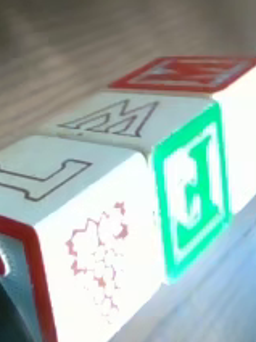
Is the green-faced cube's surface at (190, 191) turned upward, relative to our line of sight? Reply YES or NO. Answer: NO
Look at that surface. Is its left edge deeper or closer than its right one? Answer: closer
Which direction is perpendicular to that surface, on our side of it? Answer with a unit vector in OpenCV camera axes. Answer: [0.83, 0.10, -0.55]
